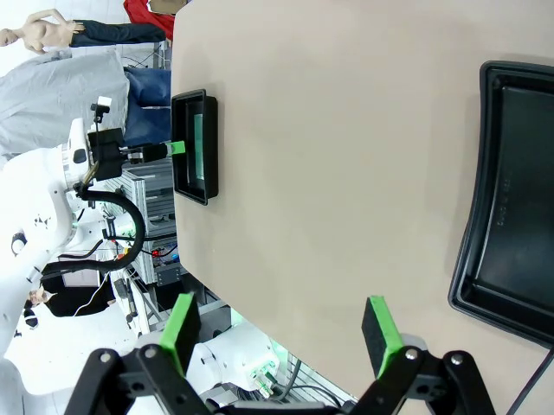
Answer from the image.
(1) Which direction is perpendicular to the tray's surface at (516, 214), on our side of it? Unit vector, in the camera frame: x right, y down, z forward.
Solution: x=-0.74, y=0.16, z=-0.66
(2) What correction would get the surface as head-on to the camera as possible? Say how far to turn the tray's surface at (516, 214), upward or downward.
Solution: turn it up by 10 degrees
